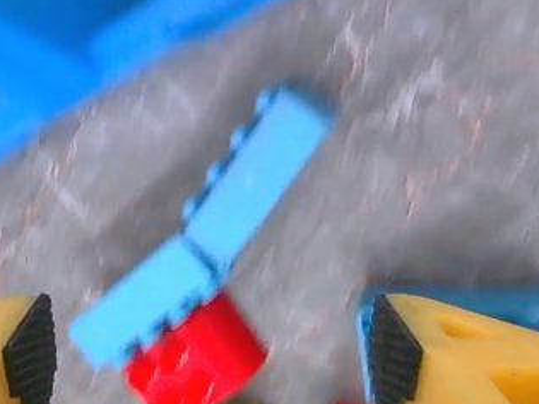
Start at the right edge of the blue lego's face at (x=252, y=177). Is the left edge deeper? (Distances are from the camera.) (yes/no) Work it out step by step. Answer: Normal (right, down, forward): (-0.25, 0.25, -0.93)
Result: yes
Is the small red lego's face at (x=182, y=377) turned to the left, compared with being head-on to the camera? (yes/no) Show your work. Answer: Normal (right, down, forward): (-0.17, 0.24, -0.96)
Result: yes
